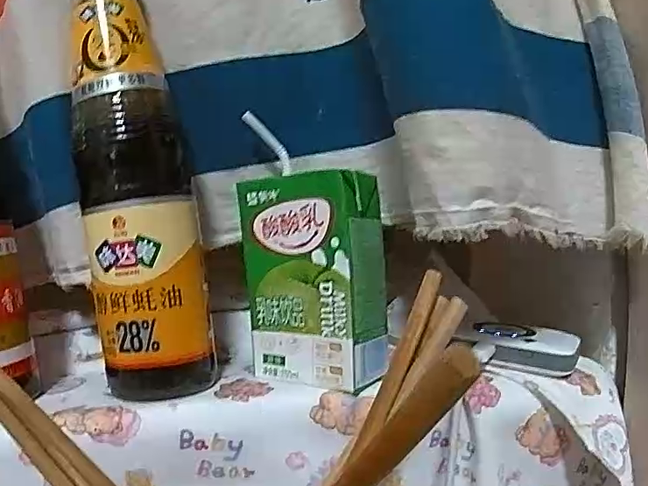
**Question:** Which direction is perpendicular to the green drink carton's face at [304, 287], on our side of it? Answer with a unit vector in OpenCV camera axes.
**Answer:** [-0.53, 0.02, -0.85]

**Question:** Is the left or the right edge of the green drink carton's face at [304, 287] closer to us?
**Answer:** the right edge

